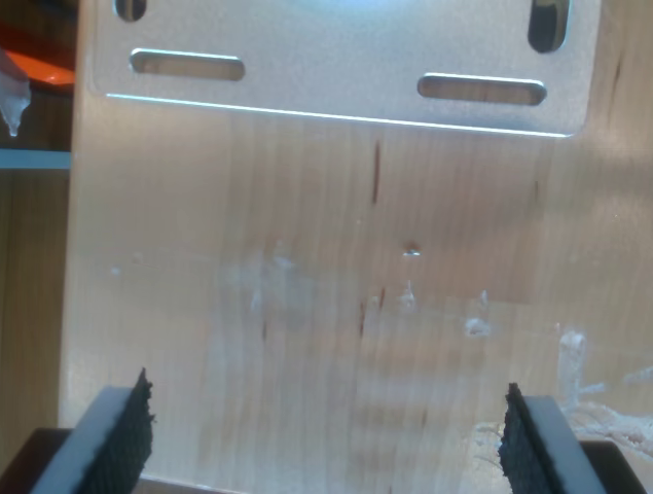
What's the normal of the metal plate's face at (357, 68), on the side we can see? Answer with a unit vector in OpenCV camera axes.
(-0.14, 0.21, -0.97)
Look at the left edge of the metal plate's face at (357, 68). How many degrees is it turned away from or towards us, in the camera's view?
5° away
